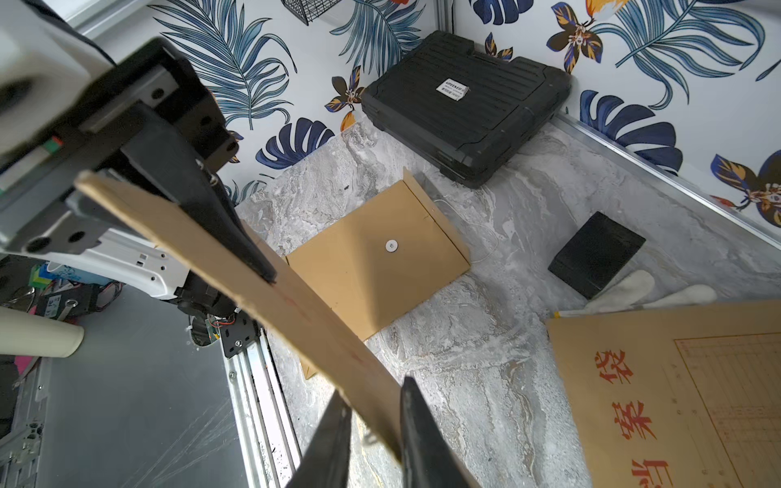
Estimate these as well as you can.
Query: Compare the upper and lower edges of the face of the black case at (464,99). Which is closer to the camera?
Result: lower
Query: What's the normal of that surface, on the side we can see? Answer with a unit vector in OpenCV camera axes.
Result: (-0.22, -0.45, -0.87)
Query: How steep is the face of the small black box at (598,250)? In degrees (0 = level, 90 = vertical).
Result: 4°
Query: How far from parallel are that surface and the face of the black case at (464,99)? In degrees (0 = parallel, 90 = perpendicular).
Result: 3°
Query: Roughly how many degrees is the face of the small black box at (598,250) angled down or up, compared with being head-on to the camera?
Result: up by 24°
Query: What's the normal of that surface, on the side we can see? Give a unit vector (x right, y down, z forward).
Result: (-0.25, -0.40, -0.88)
